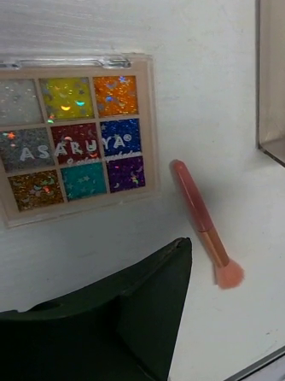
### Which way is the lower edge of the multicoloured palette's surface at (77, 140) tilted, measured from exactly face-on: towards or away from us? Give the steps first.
Normal (right, down, forward): x=0.30, y=0.44, z=-0.85
Result: away from us

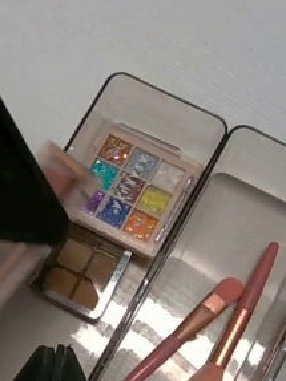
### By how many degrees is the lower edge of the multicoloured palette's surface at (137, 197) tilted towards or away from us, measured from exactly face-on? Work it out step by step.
Normal (right, down, forward): x=0.10, y=-0.42, z=-0.90
Result: towards us by 24 degrees

